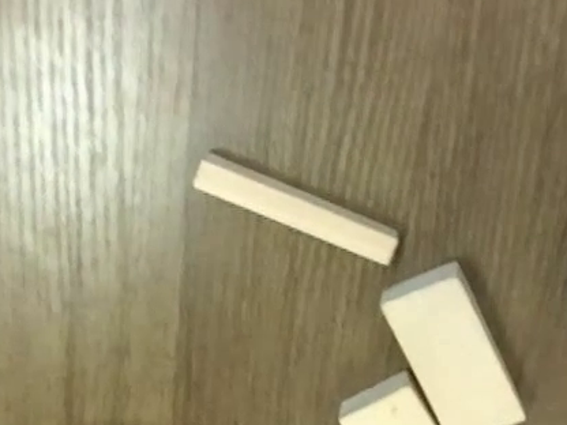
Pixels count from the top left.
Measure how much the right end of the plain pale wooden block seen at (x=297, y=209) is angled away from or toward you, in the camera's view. 1 degree away
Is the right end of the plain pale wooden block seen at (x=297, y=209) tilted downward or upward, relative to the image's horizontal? down
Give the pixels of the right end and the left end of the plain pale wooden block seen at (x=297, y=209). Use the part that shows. (x=394, y=251) and (x=198, y=167)
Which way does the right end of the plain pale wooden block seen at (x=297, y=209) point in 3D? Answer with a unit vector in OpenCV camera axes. [0.92, 0.39, 0.00]
